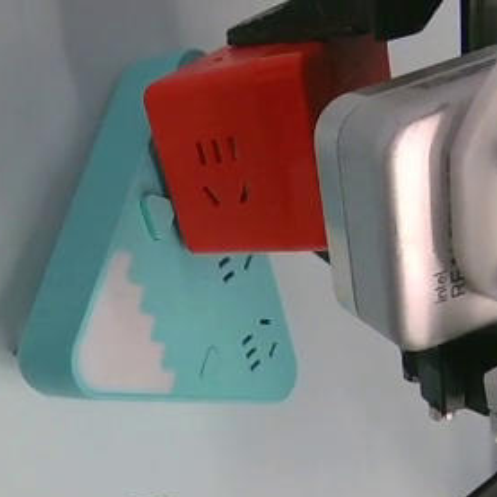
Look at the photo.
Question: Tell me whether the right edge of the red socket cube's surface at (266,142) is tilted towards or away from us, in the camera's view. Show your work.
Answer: Normal (right, down, forward): [-0.48, 0.41, -0.78]
Result: towards us

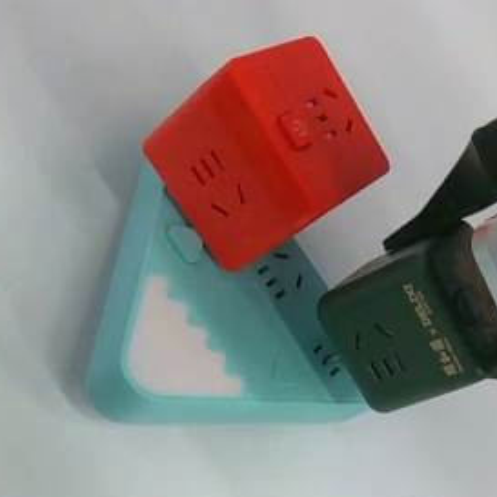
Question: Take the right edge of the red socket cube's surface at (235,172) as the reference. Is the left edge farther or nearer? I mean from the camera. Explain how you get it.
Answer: Normal (right, down, forward): [-0.55, 0.37, -0.75]
Result: farther

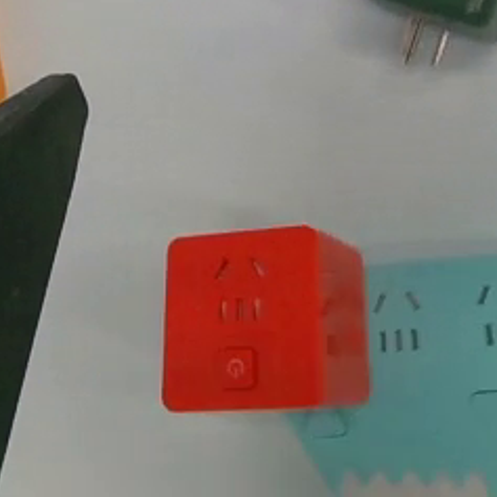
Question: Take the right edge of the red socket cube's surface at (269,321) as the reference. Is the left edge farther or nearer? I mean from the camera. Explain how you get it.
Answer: Normal (right, down, forward): [-0.38, -0.13, -0.92]
Result: farther

